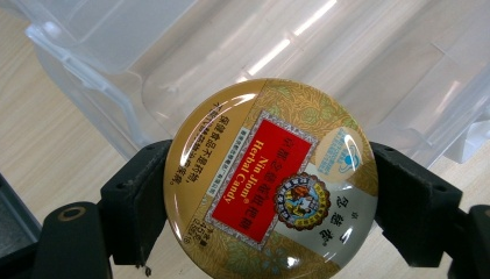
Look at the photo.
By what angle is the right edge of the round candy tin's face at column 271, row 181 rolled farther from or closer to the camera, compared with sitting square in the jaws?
0 degrees
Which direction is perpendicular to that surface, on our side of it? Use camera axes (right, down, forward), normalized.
x=0.00, y=-0.07, z=-1.00
